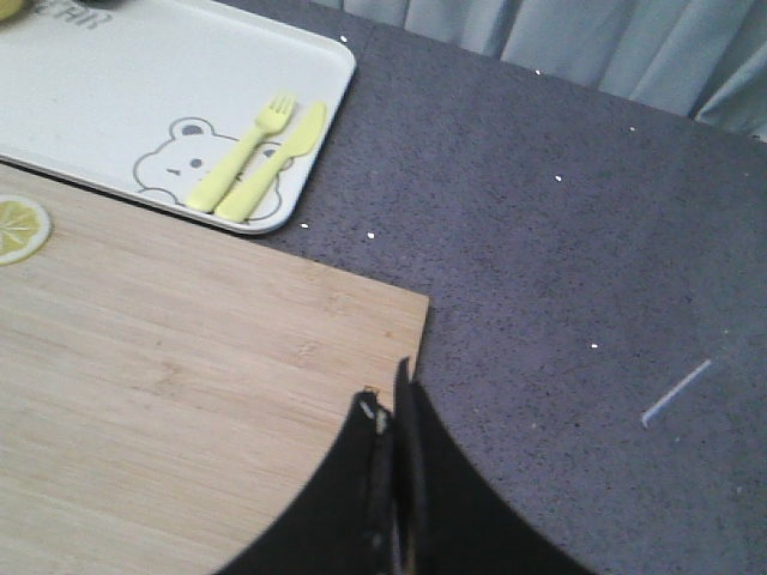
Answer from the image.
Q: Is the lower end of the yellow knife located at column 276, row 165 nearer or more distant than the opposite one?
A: Nearer.
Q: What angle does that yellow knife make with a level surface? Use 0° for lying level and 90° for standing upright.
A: 2°.
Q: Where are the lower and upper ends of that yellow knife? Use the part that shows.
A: column 223, row 221 and column 329, row 108
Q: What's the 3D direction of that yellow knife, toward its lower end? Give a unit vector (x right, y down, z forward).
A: (-0.39, 0.67, -0.63)
